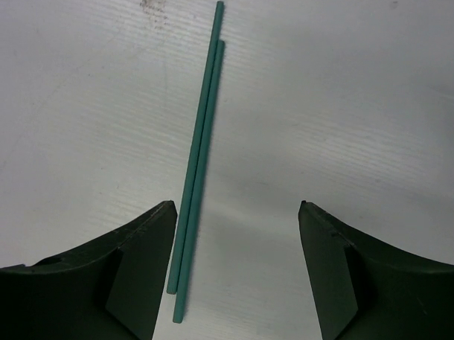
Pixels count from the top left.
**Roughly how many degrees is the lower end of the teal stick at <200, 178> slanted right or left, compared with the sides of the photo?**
Left by 9°.

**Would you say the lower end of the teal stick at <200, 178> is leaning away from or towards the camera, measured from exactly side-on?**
Away from the camera.

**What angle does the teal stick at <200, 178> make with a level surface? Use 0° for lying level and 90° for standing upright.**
1°.

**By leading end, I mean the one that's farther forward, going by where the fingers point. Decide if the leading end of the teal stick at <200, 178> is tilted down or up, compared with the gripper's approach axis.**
Up.

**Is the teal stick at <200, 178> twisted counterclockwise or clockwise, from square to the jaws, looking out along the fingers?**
Clockwise.

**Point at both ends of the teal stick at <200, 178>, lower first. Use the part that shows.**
<177, 322> and <222, 40>

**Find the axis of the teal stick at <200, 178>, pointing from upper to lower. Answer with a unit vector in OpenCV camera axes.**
x=-0.17, y=0.97, z=0.18

